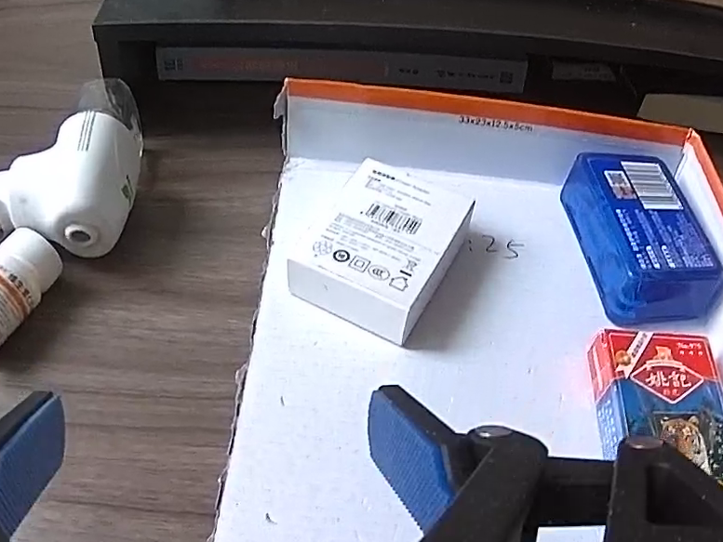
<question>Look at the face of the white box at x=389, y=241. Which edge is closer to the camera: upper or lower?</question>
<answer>The lower edge.</answer>
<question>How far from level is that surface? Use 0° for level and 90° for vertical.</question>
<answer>1°.</answer>
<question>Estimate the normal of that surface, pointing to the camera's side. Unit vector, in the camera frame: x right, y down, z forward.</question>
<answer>(0.08, -0.65, -0.75)</answer>
